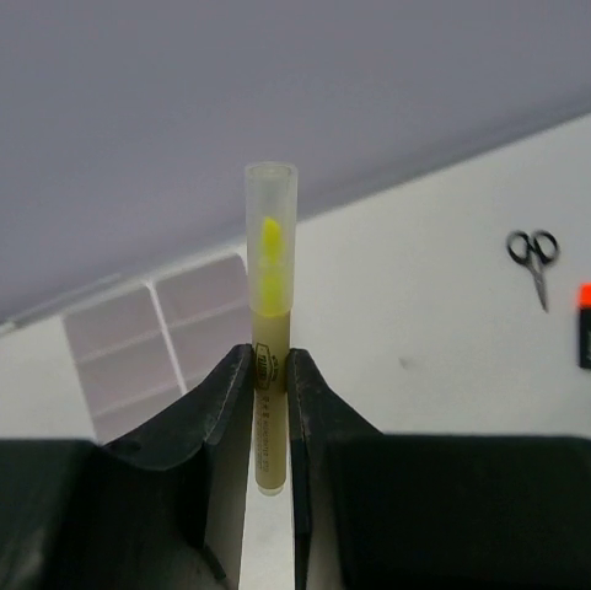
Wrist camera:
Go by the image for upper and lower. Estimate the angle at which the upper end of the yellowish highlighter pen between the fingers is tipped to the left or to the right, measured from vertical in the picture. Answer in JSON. {"direction": "left", "degrees": 1}
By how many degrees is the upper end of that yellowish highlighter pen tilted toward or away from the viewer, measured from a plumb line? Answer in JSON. {"direction": "away", "degrees": 21}
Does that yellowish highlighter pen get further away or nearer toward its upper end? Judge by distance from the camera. Nearer
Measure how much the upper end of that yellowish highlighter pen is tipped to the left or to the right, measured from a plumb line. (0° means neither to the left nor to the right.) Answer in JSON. {"direction": "right", "degrees": 19}
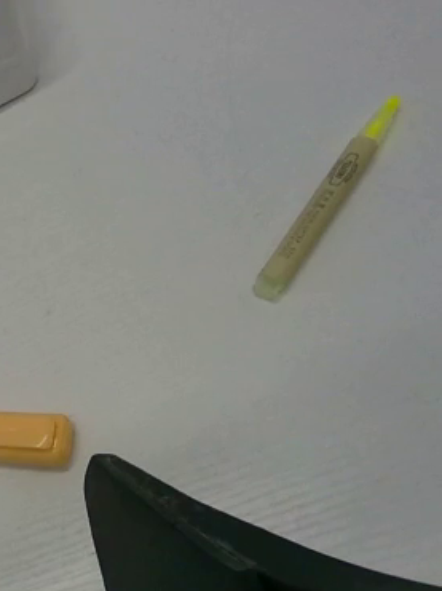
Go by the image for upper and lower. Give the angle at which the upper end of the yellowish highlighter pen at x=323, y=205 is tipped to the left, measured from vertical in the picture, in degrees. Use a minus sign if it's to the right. -34
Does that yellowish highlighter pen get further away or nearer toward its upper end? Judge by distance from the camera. Further away
